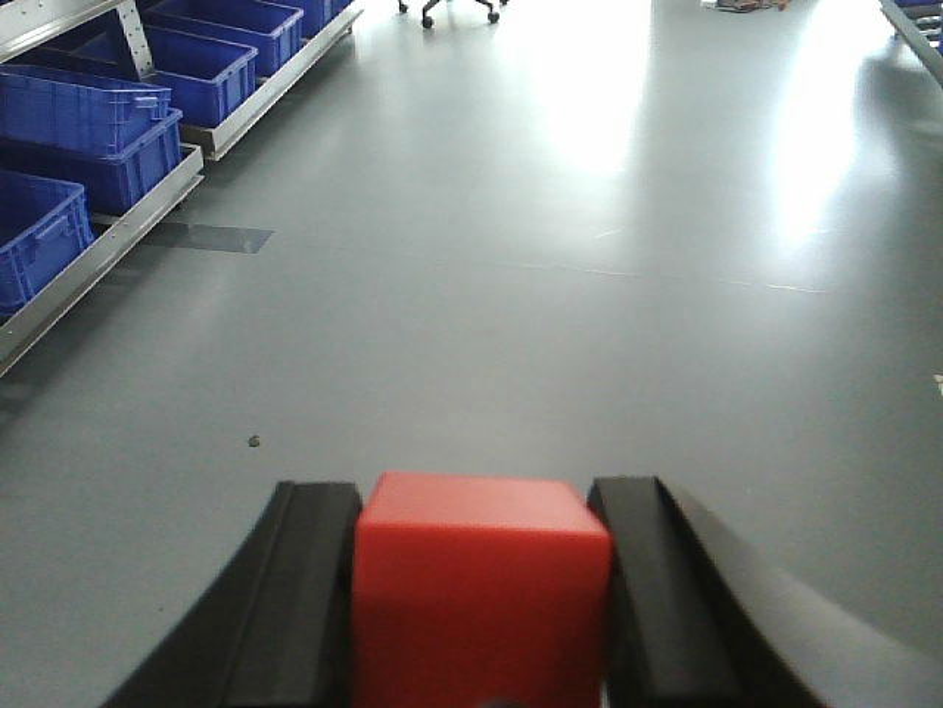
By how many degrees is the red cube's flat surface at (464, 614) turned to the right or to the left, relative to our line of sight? right by 1 degree
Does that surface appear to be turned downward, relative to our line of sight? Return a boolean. true
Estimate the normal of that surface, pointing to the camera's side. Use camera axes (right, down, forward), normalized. (0.02, 0.26, -0.97)
